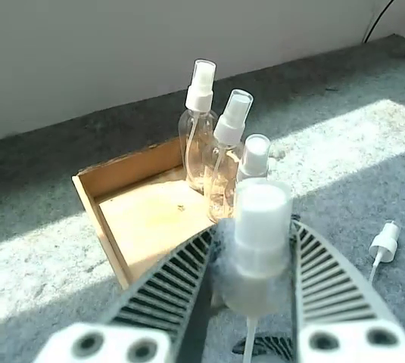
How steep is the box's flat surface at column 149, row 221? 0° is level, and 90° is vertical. 1 degree.
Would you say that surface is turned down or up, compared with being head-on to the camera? Up.
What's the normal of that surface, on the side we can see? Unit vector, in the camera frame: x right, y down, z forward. x=0.00, y=-0.66, z=-0.76
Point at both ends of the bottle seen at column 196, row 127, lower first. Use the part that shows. column 189, row 190 and column 204, row 60
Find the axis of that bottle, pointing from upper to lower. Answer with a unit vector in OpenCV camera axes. x=-0.11, y=0.71, z=0.69
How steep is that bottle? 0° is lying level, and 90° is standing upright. 81 degrees.
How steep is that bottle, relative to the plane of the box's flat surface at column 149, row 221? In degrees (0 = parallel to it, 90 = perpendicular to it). 82 degrees.
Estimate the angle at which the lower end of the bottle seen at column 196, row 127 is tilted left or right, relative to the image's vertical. Left by 7 degrees.
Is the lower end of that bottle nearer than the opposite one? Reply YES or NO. NO
